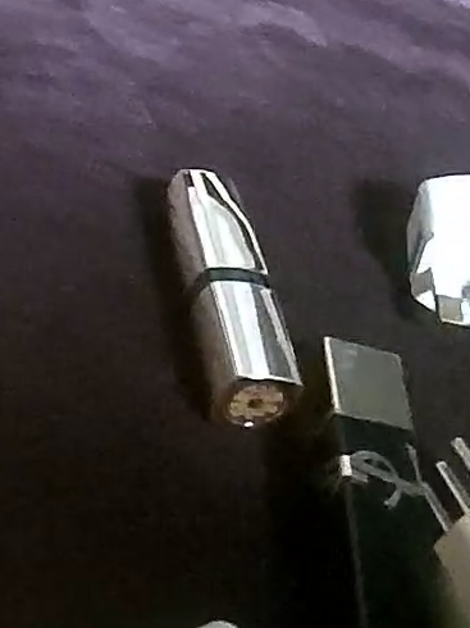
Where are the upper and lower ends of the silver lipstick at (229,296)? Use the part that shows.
(188,167) and (266,425)

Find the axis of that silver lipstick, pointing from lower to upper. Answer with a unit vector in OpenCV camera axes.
[-0.21, -0.74, 0.64]

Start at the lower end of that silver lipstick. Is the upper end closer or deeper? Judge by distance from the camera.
Deeper

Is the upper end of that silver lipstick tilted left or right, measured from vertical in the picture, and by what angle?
17° left

